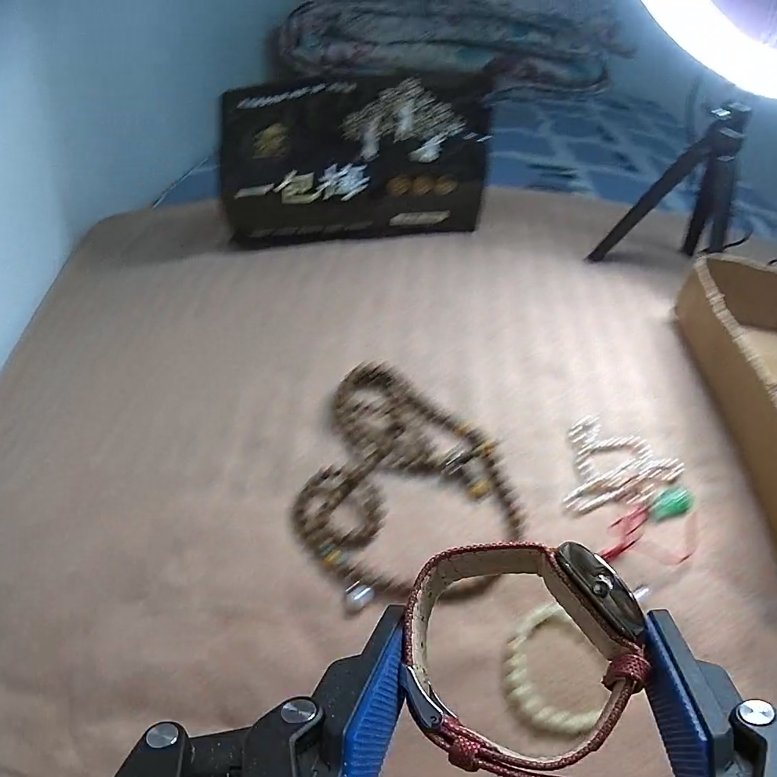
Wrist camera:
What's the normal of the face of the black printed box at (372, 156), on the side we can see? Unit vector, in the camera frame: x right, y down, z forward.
(0.06, 0.51, -0.86)
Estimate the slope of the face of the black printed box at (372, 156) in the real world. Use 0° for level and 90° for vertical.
74 degrees
